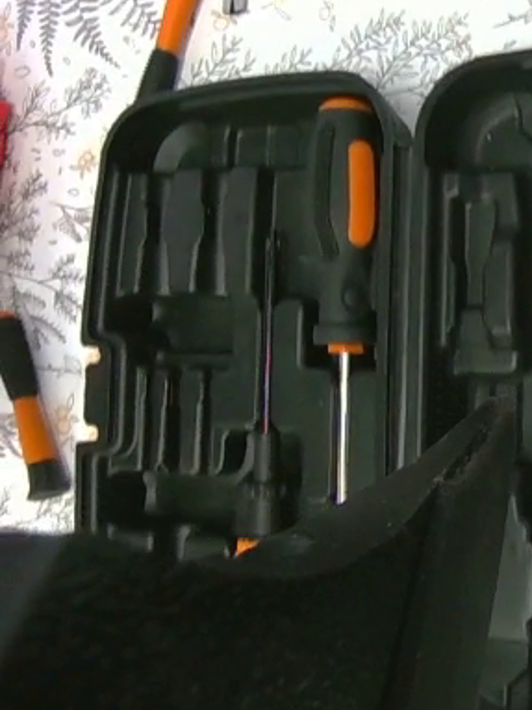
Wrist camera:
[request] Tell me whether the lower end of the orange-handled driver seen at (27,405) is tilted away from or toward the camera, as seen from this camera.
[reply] Toward.
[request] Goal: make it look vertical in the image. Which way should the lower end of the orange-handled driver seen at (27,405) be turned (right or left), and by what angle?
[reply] Turn it left by 14 deg.
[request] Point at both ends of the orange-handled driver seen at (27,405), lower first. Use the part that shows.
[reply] (51,497) and (3,311)
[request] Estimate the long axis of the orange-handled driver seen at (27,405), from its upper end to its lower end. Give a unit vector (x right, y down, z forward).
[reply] [0.27, 0.92, -0.27]
